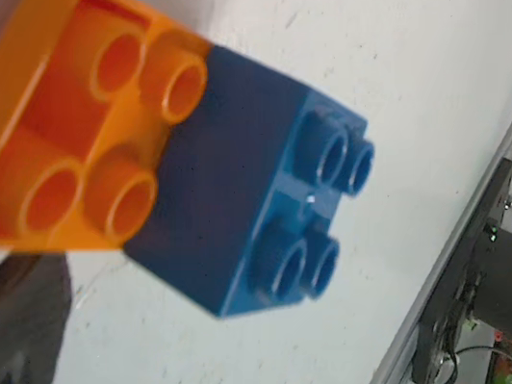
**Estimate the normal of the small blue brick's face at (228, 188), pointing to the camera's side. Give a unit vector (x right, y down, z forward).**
[-0.25, 0.06, -0.97]

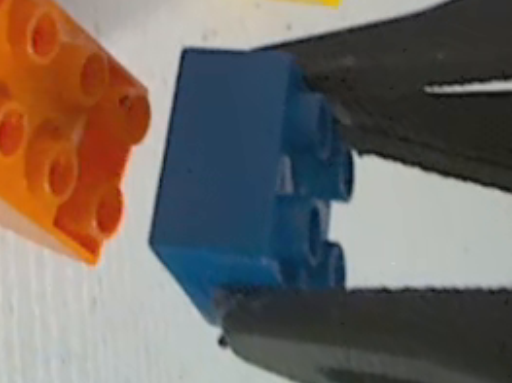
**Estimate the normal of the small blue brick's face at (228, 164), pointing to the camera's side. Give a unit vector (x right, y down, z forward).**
[-0.33, -0.21, -0.92]

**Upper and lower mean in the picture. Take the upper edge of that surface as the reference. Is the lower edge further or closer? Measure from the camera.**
closer

